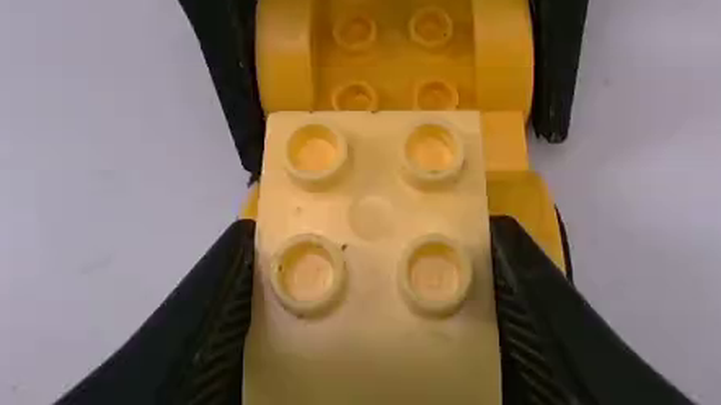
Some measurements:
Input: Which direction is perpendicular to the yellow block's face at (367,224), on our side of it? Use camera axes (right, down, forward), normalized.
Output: [-0.05, -0.28, -0.96]
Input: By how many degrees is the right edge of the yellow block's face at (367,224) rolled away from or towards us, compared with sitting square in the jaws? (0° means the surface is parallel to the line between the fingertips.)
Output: 1 degree towards us
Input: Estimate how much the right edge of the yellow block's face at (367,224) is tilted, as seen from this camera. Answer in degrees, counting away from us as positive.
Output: -3
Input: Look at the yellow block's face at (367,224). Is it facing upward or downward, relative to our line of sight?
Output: upward
